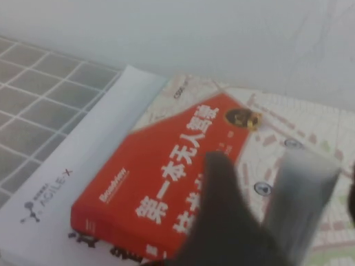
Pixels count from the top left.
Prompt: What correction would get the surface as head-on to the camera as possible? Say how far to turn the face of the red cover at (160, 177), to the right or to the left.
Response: Turn it 3 deg left

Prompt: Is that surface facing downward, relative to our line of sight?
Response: No

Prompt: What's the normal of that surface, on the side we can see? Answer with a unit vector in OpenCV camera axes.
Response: [0.06, -0.79, -0.61]

